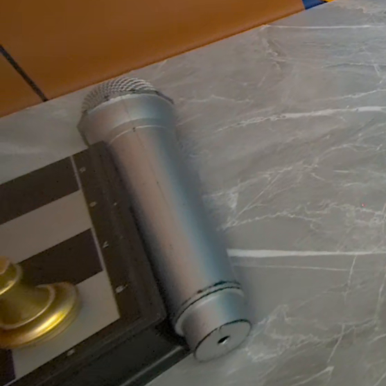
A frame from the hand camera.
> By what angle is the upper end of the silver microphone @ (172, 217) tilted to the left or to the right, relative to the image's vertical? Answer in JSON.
{"direction": "left", "degrees": 21}
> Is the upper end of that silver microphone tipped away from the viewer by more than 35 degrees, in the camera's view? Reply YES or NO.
YES
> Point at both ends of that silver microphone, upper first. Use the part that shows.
(118, 77) and (226, 353)
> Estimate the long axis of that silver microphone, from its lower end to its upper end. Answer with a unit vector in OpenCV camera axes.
x=-0.28, y=-0.66, z=0.70
